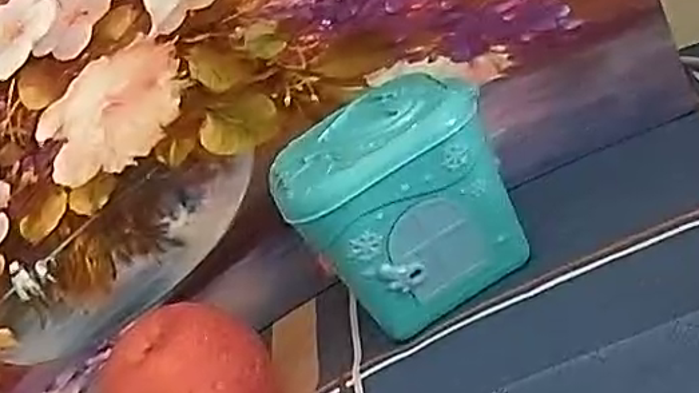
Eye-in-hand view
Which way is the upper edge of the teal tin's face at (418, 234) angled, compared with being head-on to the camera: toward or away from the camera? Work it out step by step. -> Normal (right, down, forward): [0.26, 0.34, -0.90]
Result: toward
